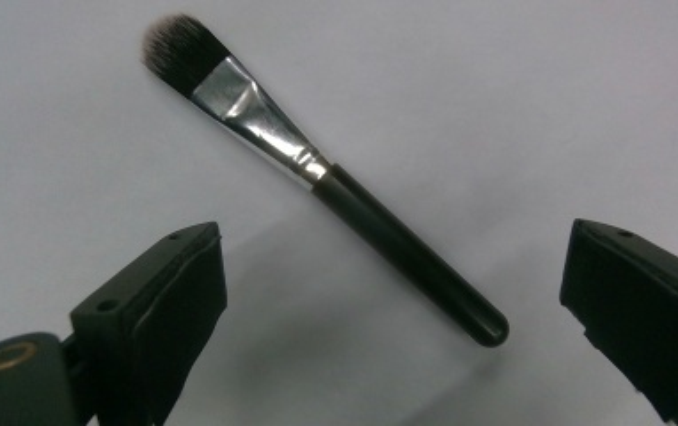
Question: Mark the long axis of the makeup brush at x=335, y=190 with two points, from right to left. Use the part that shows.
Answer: x=504, y=339 and x=151, y=27

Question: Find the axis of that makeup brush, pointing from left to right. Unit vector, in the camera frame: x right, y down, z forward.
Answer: [0.75, 0.66, -0.07]

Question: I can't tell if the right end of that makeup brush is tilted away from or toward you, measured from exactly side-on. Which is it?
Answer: Toward me

